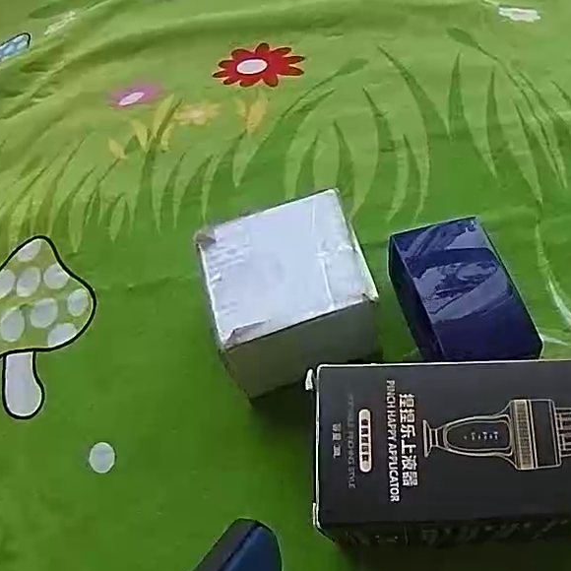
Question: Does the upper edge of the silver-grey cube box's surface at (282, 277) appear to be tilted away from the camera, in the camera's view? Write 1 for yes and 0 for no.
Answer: 1

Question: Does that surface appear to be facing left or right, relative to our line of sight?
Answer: left

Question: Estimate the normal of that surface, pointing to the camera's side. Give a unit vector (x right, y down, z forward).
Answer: (-0.15, -0.51, -0.85)

